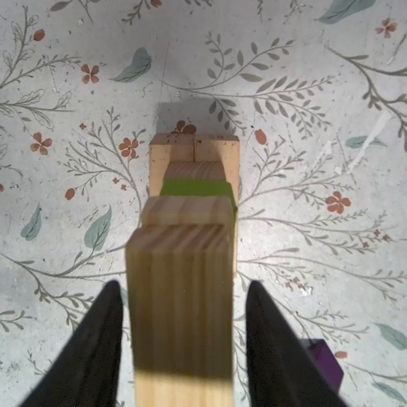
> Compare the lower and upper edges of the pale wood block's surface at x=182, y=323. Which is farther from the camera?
Lower
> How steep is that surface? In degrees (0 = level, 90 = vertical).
4 degrees
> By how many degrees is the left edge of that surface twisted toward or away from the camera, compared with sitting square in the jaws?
5 degrees away
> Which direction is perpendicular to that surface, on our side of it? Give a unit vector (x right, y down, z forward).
[-0.01, 0.32, -0.95]
